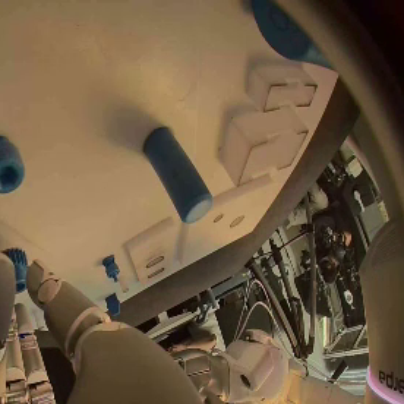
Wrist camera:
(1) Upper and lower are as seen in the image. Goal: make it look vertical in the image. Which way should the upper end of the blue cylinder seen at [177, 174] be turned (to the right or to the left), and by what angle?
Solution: Turn it right by 34°.
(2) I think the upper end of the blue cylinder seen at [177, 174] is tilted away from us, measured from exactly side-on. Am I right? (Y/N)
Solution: Y
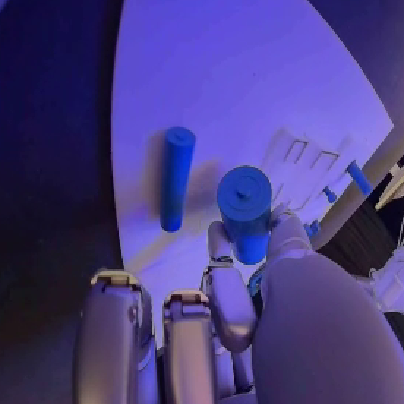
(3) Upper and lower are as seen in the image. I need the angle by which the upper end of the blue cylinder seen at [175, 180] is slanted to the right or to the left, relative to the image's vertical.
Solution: Right by 8°.
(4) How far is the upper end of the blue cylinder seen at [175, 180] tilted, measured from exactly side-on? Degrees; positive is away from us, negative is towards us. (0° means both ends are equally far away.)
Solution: -40
